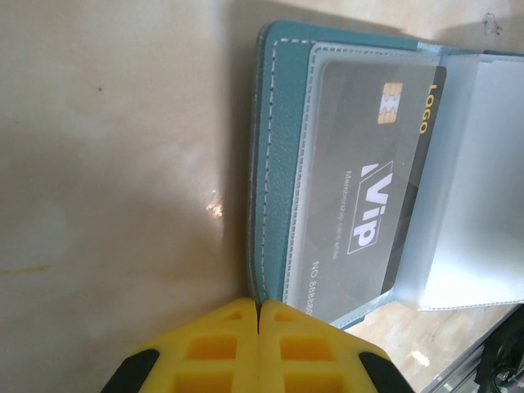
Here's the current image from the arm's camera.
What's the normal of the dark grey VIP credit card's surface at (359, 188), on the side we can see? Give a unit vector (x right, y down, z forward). (0.56, 0.34, -0.76)
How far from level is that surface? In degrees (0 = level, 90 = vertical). 3°
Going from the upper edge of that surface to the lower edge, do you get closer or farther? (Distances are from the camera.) Farther
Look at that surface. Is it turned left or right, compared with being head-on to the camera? Right
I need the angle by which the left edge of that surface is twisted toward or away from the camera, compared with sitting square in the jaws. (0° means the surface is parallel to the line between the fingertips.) 34° toward the camera
